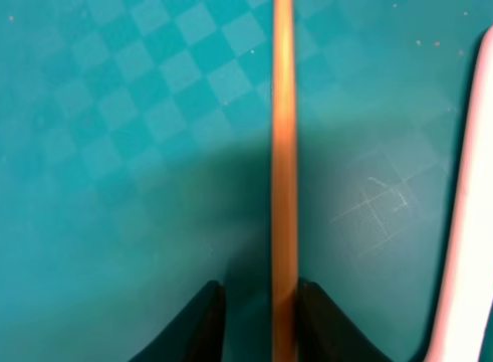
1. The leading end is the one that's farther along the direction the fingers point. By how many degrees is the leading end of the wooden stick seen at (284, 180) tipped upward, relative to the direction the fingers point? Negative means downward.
59
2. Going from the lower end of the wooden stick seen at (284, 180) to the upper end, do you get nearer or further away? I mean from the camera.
further away
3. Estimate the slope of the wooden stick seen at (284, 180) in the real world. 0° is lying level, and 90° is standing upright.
0°
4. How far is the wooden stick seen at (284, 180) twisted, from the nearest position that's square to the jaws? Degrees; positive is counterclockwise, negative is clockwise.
0
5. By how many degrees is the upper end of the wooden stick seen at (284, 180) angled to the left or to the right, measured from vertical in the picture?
0°
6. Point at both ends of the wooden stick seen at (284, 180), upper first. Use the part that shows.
(284, 0) and (283, 361)
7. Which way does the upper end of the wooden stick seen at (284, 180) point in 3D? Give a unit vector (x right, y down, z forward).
x=0.02, y=-0.99, z=0.11
